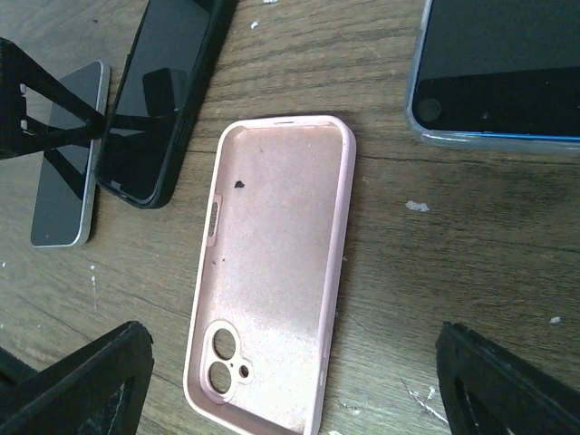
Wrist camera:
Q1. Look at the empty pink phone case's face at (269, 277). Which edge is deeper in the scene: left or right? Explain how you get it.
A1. Normal (right, down, forward): [-0.50, -0.12, -0.86]
Result: left

